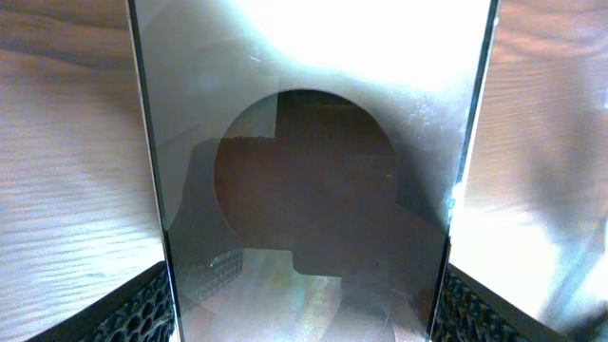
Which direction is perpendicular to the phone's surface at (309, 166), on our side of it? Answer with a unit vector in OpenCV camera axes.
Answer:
[-0.01, 0.31, -0.95]
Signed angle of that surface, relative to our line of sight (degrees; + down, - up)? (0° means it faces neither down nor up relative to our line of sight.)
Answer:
17
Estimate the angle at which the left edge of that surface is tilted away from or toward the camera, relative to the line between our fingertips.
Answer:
0 deg
